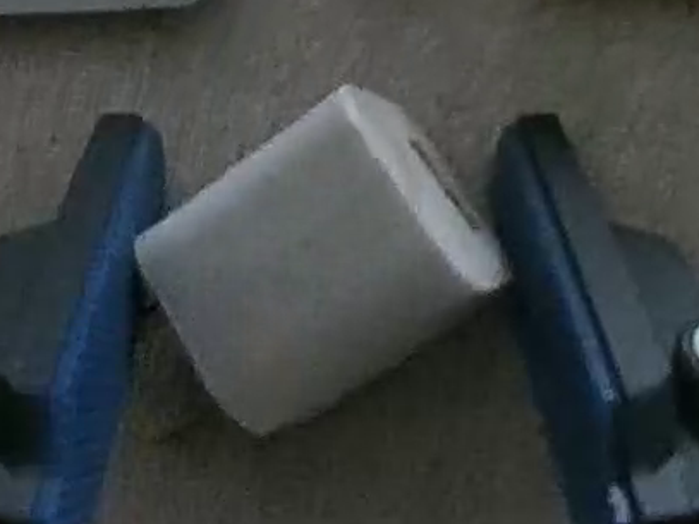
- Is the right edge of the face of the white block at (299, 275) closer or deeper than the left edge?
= Closer
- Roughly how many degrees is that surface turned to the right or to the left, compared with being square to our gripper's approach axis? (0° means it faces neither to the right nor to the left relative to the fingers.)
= To the left by 18 deg
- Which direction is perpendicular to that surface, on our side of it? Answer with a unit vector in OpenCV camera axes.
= (-0.25, 0.16, -0.95)
